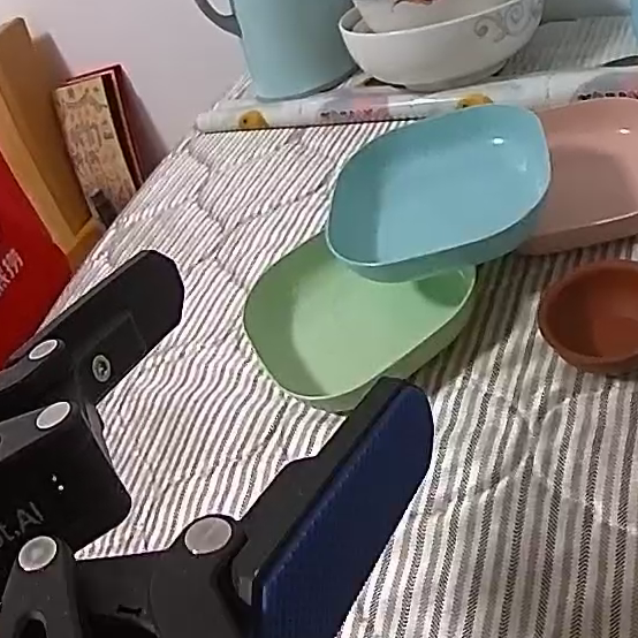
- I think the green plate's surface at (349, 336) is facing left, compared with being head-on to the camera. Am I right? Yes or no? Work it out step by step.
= Normal (right, down, forward): x=-0.43, y=-0.64, z=-0.64
Result: yes
